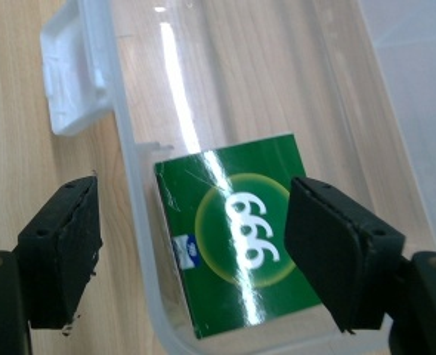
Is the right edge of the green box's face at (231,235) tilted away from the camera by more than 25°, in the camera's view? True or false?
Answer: False
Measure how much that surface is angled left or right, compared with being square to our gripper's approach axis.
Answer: Right by 3°
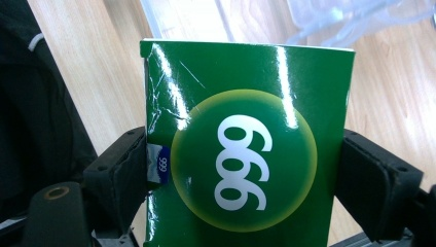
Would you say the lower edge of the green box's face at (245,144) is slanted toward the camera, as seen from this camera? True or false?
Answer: False
